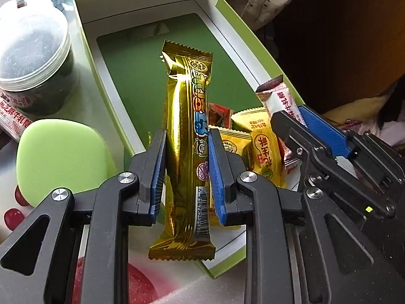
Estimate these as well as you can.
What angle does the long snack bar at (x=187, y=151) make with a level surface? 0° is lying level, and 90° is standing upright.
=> 3 degrees
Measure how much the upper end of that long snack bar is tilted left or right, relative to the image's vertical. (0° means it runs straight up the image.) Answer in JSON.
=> {"direction": "none", "degrees": 0}
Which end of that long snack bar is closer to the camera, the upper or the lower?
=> The lower end
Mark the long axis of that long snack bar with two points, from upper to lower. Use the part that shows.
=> (x=187, y=40) and (x=186, y=261)
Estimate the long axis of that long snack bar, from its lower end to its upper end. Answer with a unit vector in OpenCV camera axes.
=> x=-0.02, y=-0.98, z=0.18
